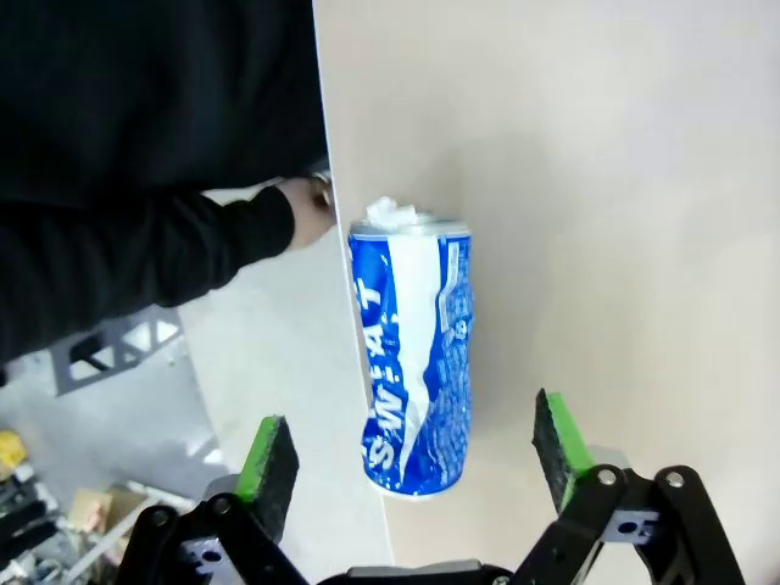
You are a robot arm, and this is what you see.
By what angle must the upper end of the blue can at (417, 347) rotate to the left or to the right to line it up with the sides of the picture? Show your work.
Ends: upper (413, 196); lower (419, 497)
Result: Turn it 1 degree right.
